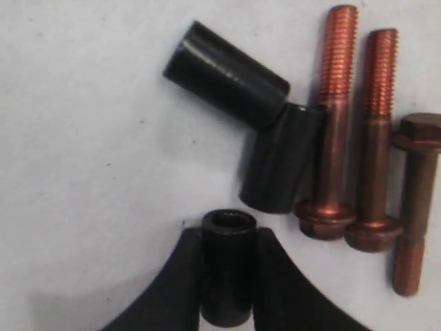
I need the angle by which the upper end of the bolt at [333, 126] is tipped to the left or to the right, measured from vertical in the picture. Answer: to the right by 4 deg
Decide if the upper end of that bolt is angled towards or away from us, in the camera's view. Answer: towards us
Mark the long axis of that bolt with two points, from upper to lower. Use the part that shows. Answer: [342, 5] and [325, 240]
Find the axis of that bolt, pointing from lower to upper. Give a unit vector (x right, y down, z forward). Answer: (0.00, -0.97, -0.25)
